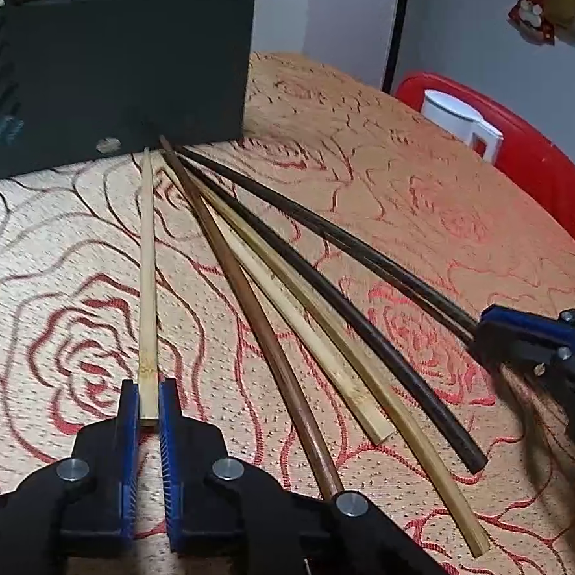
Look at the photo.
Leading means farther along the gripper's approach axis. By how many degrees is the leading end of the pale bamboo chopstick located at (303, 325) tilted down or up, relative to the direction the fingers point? Up by 29 degrees.
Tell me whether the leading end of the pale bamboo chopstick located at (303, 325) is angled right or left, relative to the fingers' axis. Left.
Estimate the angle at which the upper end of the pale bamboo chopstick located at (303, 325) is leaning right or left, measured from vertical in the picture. Left by 38 degrees.
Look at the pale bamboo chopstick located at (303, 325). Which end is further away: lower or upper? Upper.
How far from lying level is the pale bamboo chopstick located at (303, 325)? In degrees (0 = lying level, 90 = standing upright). 2 degrees.
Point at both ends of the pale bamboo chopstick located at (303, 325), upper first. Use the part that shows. (211, 216) and (386, 439)
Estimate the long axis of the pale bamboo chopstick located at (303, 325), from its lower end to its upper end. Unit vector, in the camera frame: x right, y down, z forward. x=-0.57, y=-0.65, z=0.51
